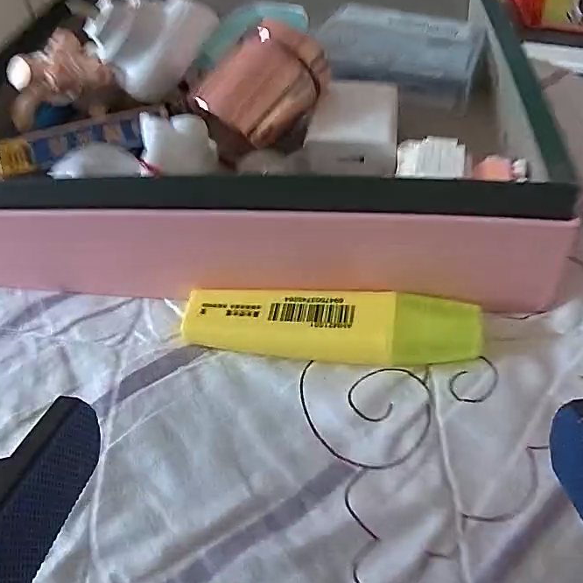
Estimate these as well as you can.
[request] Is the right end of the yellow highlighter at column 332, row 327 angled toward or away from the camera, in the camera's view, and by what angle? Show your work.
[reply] Ends: right column 482, row 335; left column 182, row 316
Axis, left to right (right, down, forward): (0.97, 0.06, -0.23)
Result: Toward by 9 degrees
